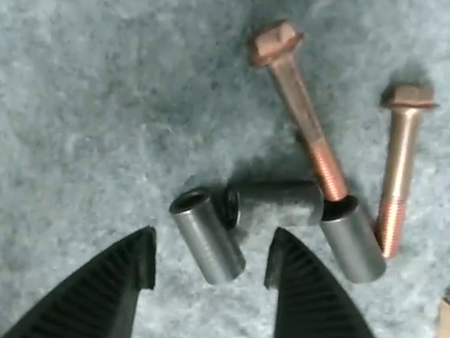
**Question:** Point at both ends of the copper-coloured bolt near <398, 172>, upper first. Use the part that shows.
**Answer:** <411, 85> and <386, 257>

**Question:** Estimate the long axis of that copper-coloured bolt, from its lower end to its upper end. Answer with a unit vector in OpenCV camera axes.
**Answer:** x=0.01, y=-0.95, z=-0.31

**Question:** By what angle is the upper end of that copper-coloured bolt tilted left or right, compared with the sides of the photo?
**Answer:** Right by 8°

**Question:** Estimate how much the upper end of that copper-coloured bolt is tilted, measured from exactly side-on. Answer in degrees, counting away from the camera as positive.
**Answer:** -17

